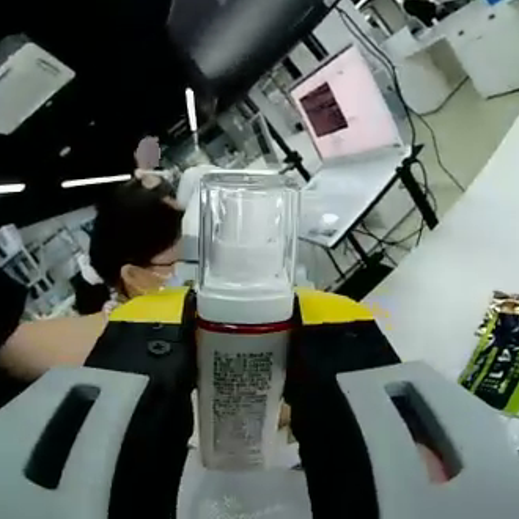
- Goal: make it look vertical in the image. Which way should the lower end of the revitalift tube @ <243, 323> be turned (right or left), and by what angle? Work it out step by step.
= Ends: lower <231, 470>; upper <253, 171>
Result: Turn it right by 4 degrees
